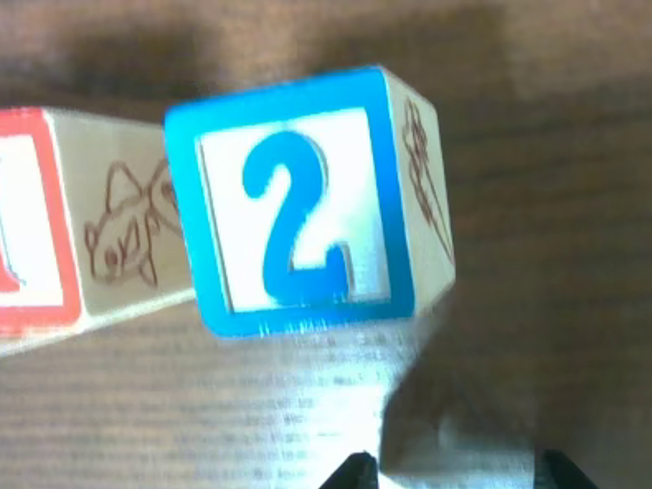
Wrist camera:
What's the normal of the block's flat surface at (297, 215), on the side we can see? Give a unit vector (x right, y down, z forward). x=-0.37, y=0.08, z=-0.92
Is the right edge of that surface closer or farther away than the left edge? closer
